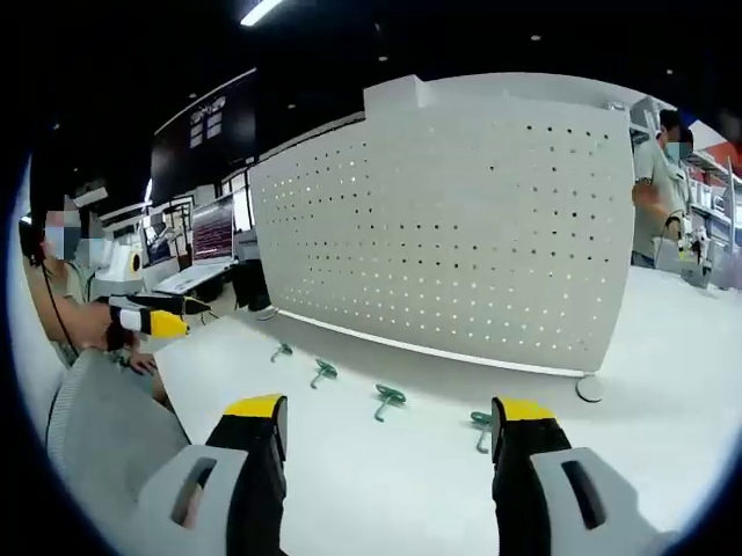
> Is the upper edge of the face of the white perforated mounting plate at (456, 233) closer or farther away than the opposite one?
closer
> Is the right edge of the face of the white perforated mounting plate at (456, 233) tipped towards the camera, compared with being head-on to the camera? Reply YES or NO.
YES
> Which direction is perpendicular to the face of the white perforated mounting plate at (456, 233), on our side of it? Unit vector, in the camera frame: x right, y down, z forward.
x=-0.54, y=0.32, z=-0.78
